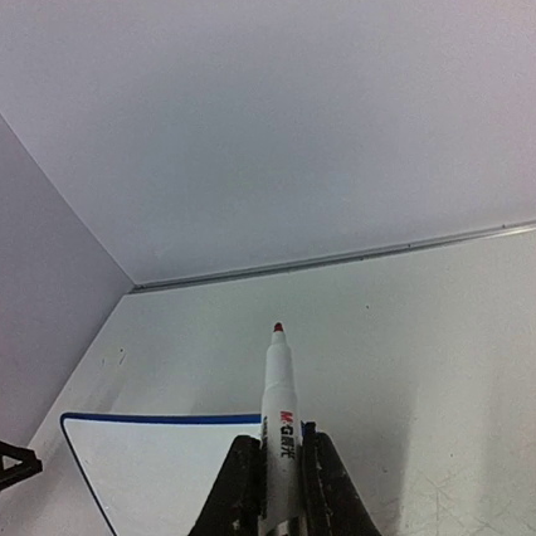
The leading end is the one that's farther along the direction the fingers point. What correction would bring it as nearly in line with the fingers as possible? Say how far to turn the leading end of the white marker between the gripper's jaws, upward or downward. Turn it up by 7 deg.
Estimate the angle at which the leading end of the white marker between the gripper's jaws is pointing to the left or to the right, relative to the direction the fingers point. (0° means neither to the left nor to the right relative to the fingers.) Left by 1 deg.
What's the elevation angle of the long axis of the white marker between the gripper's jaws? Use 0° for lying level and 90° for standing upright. 11 deg.
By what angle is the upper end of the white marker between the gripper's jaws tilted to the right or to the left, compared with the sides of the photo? Left by 2 deg.
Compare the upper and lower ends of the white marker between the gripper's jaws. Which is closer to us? Lower.
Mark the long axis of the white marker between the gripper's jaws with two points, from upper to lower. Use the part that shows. (x=277, y=323) and (x=285, y=535)
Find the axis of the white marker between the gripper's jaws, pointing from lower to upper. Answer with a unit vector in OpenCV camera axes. [0.00, -0.41, 0.91]
